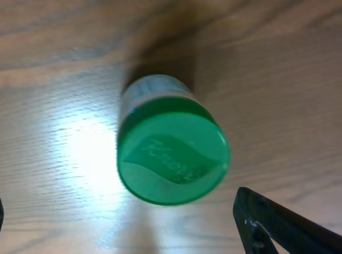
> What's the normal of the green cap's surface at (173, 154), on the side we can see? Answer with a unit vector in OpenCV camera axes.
(0.16, 0.40, -0.90)
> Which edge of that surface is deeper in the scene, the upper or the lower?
the lower edge
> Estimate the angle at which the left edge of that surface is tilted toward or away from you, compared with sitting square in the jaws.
away from me by 3 degrees
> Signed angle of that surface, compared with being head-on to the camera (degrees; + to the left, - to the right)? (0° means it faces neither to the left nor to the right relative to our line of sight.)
-11
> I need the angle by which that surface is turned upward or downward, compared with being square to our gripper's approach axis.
upward by 1 degree
